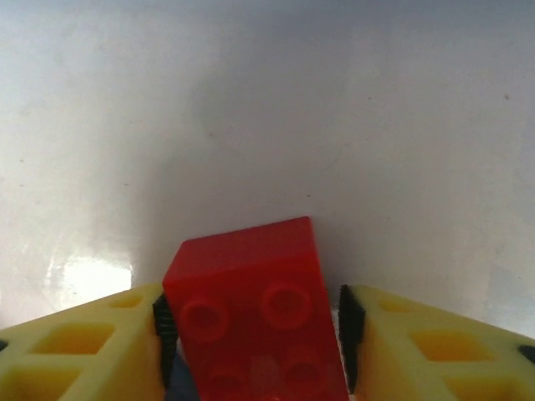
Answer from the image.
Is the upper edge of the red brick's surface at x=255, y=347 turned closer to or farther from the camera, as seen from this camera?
closer

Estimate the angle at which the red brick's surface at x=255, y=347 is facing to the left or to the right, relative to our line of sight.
4° left

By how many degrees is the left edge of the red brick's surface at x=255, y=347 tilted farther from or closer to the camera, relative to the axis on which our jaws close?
3° farther

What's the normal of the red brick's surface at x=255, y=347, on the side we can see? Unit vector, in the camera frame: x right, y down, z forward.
x=-0.03, y=0.30, z=-0.95

